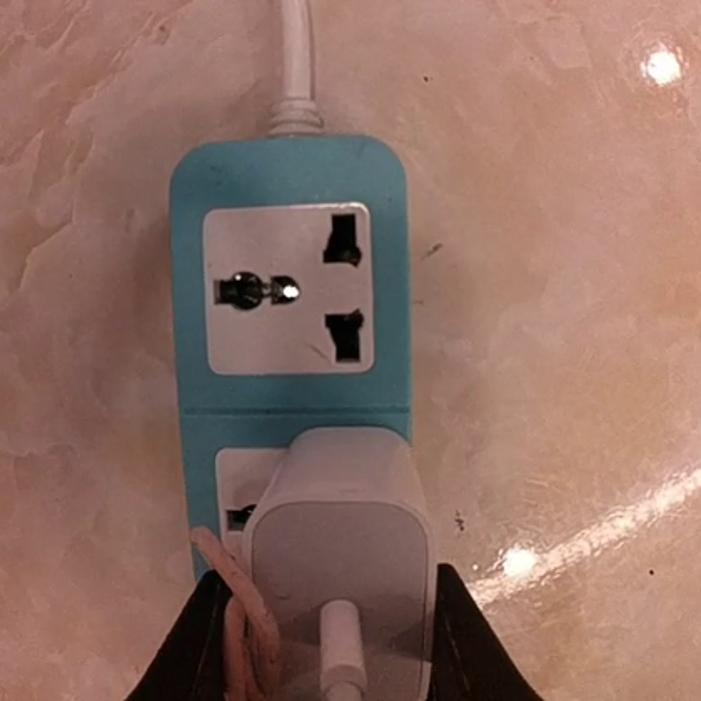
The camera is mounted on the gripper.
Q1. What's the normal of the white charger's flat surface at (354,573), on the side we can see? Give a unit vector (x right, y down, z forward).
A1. (-0.02, 0.10, -0.99)

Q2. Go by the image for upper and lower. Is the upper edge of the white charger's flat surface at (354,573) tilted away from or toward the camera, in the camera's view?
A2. Toward the camera.

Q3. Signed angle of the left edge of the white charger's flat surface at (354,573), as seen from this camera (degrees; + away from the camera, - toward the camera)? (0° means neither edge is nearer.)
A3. 1

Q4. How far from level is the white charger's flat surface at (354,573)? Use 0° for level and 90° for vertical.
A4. 2°.

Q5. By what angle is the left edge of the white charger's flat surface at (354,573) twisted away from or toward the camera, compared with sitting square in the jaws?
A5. 4° away from the camera.

